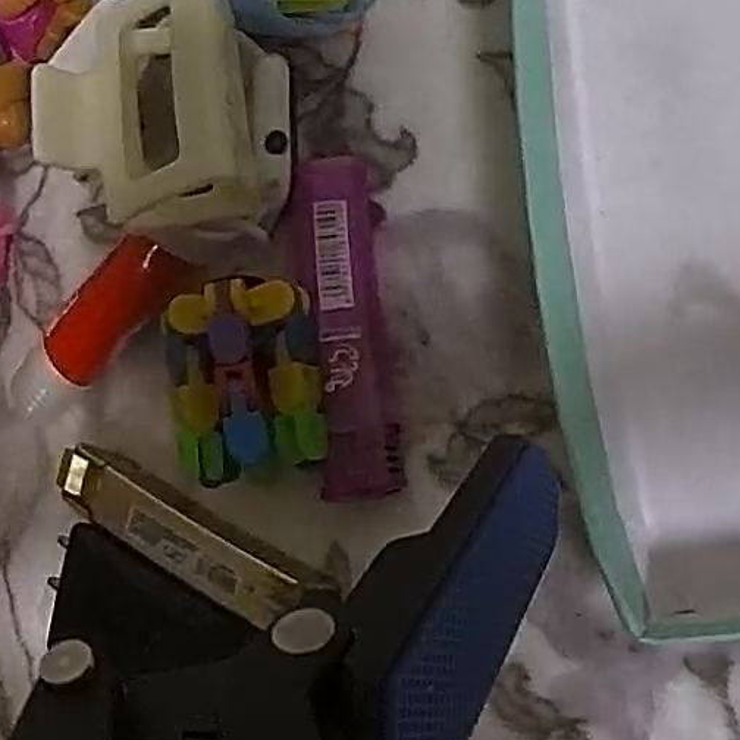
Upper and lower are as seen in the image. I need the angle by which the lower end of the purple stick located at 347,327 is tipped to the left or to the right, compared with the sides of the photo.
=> 8 deg to the right.
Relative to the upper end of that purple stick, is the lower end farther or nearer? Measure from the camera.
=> Nearer.
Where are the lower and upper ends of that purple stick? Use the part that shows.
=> 378,497 and 328,155
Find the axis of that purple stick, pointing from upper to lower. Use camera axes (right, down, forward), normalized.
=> (0.15, 0.96, -0.24)
